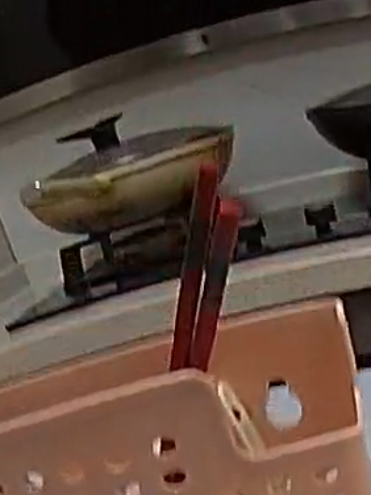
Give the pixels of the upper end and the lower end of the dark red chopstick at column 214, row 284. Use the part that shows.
column 231, row 200 and column 197, row 369

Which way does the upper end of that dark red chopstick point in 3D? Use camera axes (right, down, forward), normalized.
[0.12, -0.85, -0.51]

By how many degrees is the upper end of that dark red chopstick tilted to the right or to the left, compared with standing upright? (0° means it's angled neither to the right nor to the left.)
Right by 24°

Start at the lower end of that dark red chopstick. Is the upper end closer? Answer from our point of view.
Yep

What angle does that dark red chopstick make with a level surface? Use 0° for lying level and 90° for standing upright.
57°

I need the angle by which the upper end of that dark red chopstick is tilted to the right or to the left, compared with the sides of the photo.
Right by 11°

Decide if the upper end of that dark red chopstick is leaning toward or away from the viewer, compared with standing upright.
Toward

